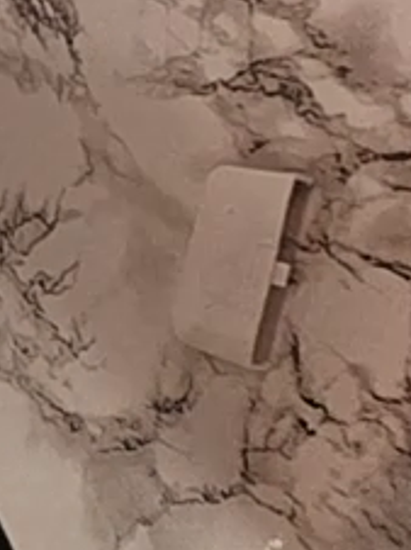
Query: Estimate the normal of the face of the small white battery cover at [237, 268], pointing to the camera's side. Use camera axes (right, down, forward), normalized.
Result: (-0.70, -0.12, -0.71)
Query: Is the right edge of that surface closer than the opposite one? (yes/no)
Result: yes
